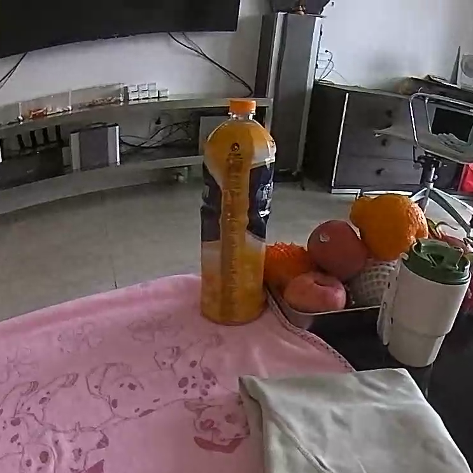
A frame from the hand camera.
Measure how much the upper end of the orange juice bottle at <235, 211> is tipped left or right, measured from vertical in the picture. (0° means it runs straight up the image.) 3 degrees right
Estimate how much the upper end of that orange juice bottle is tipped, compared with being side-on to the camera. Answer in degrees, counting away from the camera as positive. -16
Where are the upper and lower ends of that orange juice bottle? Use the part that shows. <244, 99> and <231, 324>
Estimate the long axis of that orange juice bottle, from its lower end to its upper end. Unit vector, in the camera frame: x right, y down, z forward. (0.03, -0.95, -0.31)
